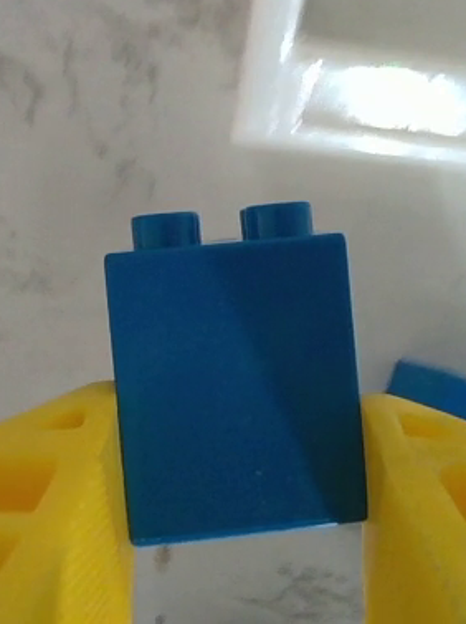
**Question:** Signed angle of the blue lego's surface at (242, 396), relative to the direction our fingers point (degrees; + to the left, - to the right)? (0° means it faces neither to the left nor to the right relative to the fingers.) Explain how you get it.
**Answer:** Normal (right, down, forward): [0.00, 0.02, -1.00]
Fingers: [0.03, -0.61, 0.80]
Result: -2

